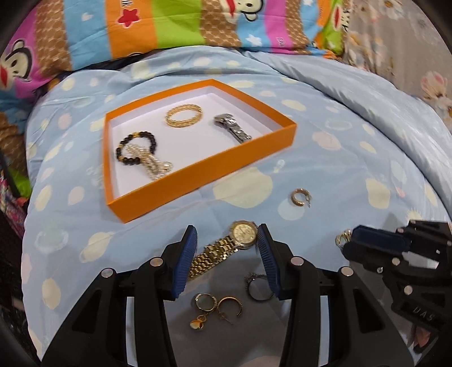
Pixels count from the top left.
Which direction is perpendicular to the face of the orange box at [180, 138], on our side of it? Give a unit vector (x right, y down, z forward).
[0.01, -0.62, -0.78]

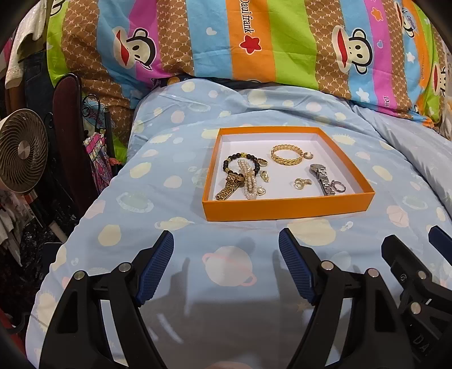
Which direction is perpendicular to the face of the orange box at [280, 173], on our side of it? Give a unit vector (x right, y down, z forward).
[-0.09, -0.77, -0.63]

